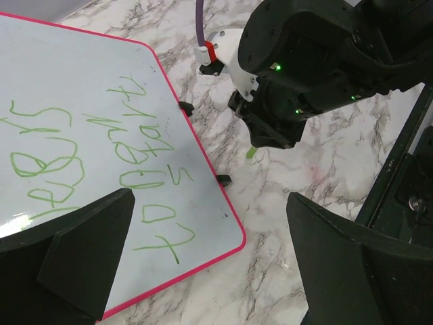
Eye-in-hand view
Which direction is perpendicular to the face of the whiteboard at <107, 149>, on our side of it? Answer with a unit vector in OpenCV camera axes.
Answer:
(0.54, -0.53, -0.66)
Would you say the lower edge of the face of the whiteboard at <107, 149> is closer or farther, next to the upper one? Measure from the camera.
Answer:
Closer.
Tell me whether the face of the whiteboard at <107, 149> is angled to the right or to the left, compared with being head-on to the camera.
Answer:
Right.
